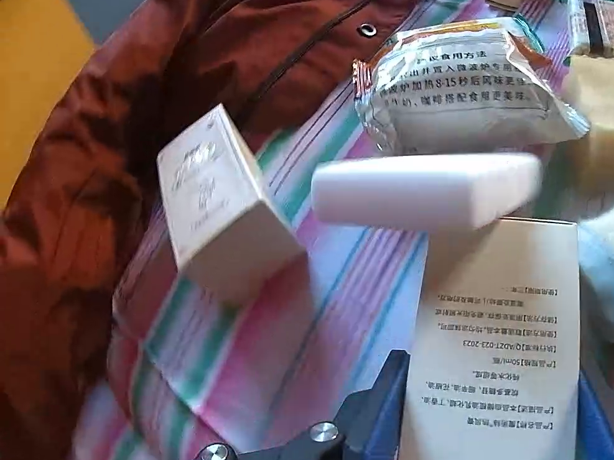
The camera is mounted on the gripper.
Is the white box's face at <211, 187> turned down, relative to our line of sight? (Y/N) N
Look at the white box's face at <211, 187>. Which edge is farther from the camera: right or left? the left edge
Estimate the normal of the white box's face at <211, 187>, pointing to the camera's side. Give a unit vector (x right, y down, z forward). [-0.39, -0.50, -0.77]
